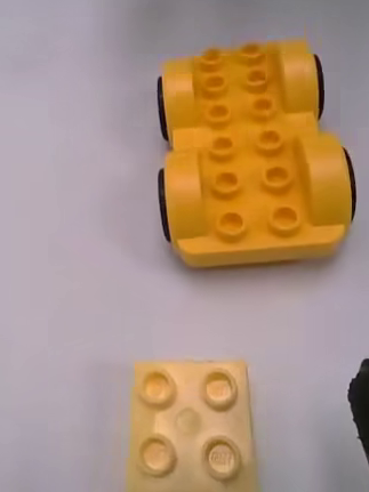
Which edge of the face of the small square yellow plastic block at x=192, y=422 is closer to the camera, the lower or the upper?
lower
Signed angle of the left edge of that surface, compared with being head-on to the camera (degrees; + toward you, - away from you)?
-5
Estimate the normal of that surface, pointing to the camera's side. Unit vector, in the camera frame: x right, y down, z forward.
x=-0.11, y=-0.48, z=-0.87
